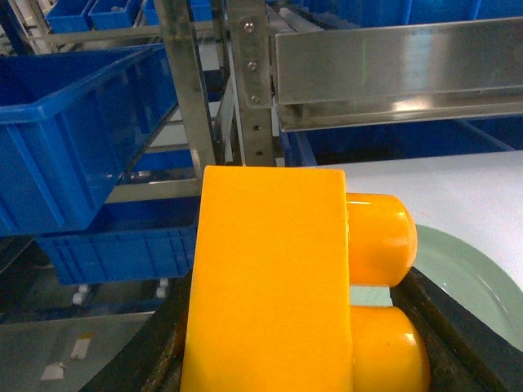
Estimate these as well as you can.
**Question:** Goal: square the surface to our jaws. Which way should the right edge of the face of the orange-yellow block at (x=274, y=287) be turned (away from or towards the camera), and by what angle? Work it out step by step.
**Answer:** Normal (right, down, forward): [-0.02, -0.36, -0.93]
Line between the fingertips: [1.00, -0.03, -0.03]
Result: turn it 1° towards the camera

